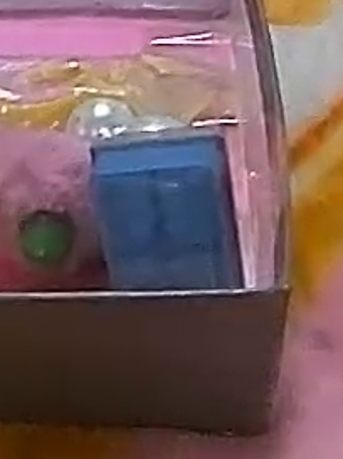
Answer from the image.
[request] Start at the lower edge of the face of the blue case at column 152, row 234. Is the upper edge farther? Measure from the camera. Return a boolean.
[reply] False
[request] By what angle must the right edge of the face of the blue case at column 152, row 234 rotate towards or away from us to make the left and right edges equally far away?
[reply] Turn it away from us by 9 degrees
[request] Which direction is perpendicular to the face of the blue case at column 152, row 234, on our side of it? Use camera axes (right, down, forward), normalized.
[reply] [-0.13, 0.38, -0.92]
